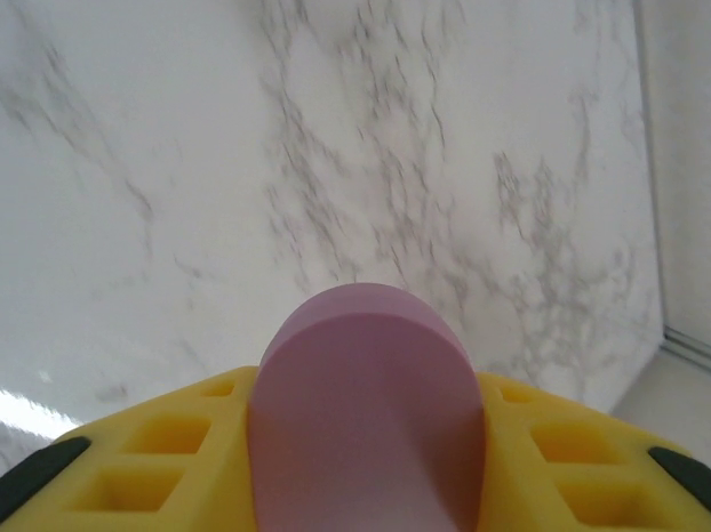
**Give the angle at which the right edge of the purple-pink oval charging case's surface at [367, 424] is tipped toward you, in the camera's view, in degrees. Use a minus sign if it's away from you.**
-4

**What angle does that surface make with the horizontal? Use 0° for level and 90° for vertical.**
36°

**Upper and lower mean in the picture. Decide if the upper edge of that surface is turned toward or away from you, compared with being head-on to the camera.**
Toward me

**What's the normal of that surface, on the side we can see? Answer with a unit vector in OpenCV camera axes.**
x=0.03, y=0.13, z=-0.99

